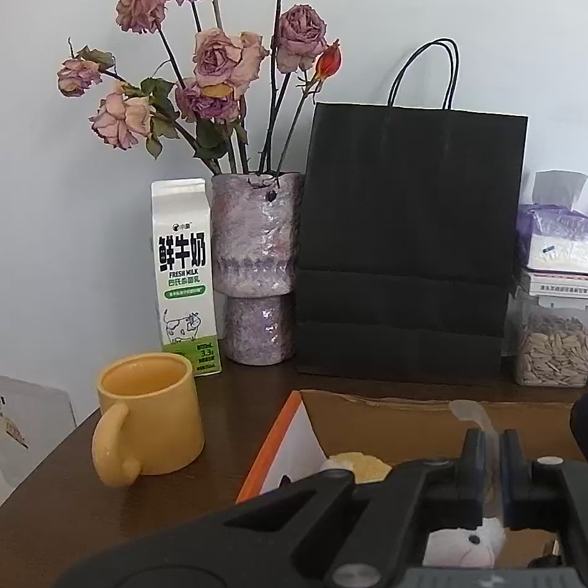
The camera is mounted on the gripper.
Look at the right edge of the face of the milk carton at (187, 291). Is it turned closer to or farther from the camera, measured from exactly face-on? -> Farther from the camera.
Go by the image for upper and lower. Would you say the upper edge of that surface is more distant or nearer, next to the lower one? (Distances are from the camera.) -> Nearer.
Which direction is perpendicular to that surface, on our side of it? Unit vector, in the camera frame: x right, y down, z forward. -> x=0.36, y=0.21, z=-0.91
